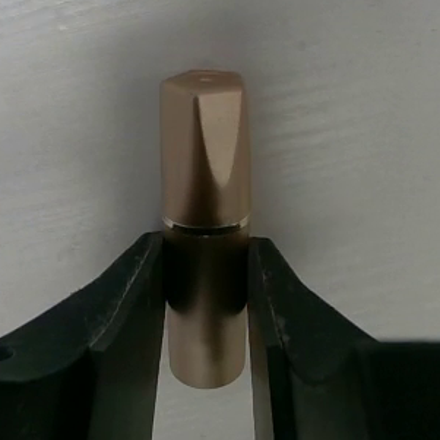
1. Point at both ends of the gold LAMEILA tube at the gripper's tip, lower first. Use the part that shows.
(207, 388) and (205, 70)
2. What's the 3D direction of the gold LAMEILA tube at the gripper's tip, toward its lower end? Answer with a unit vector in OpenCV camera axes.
x=0.00, y=0.90, z=0.44
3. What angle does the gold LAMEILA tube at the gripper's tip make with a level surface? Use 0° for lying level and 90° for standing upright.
3°
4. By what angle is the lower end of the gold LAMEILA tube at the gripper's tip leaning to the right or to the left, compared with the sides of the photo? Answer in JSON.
{"direction": "right", "degrees": 1}
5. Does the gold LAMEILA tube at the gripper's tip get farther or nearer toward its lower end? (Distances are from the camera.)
farther
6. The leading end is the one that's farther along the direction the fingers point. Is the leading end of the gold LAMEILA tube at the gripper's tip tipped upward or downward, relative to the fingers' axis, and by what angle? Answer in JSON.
{"direction": "up", "degrees": 62}
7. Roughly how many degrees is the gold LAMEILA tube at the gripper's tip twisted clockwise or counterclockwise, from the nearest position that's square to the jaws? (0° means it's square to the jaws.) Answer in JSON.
{"direction": "none", "degrees": 0}
